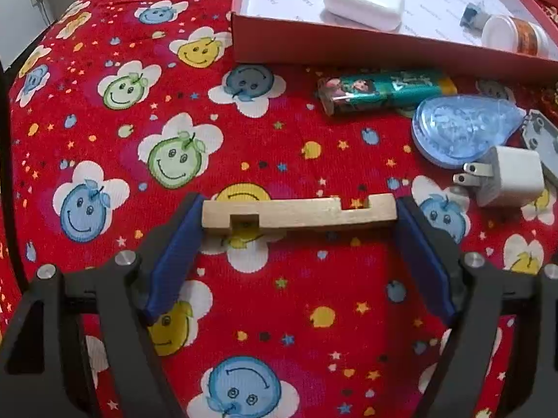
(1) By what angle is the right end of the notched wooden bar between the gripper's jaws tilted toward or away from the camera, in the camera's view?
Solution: 1° toward the camera.
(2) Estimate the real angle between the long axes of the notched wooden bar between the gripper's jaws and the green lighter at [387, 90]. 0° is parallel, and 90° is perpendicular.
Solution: 14°.
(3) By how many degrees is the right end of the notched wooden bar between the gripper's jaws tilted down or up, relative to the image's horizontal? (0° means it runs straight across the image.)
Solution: 0°.
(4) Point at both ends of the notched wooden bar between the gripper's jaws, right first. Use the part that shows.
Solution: [396, 212] and [201, 211]
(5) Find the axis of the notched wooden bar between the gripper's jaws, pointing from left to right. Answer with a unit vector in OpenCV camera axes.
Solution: (1.00, 0.02, -0.08)
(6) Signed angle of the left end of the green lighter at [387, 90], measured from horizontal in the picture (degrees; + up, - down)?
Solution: -7
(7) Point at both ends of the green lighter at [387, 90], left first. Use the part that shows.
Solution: [318, 99] and [455, 82]
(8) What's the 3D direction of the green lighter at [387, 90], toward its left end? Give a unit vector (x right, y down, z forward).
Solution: (-0.98, 0.18, -0.07)
